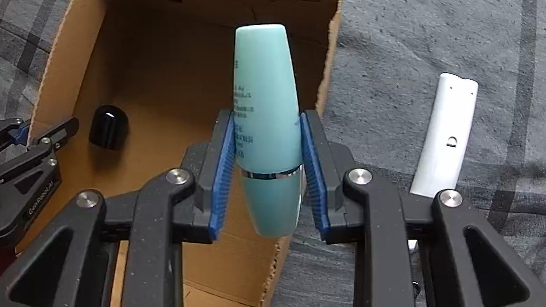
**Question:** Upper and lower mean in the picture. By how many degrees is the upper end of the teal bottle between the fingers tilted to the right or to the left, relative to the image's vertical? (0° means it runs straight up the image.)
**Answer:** 4° to the left

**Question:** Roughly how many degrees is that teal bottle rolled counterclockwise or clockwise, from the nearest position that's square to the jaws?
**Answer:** 5° counterclockwise

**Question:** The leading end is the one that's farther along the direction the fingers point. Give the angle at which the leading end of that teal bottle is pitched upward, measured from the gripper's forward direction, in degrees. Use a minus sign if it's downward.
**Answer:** 70

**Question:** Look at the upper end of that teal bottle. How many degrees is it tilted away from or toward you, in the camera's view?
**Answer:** 14° toward me

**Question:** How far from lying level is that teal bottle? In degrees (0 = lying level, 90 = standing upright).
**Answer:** 11°

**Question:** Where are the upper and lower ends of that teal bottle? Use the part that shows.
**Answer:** (260,24) and (276,238)

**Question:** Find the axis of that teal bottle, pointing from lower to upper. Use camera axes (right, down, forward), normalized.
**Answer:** [-0.07, -0.96, -0.28]

